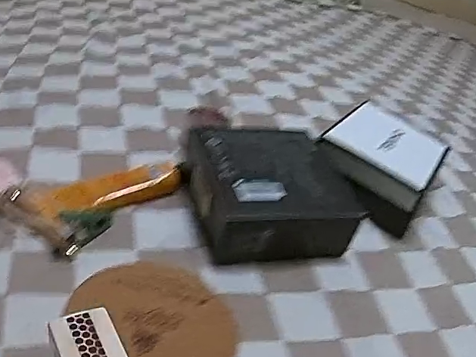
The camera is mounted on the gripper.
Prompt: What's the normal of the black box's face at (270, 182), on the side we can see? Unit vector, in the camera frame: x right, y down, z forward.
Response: (0.20, -0.77, -0.61)

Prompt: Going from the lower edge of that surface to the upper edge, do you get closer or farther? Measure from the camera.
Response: farther

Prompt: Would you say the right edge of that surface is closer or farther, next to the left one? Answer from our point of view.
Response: farther

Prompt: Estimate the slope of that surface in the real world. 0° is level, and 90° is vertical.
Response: 5 degrees

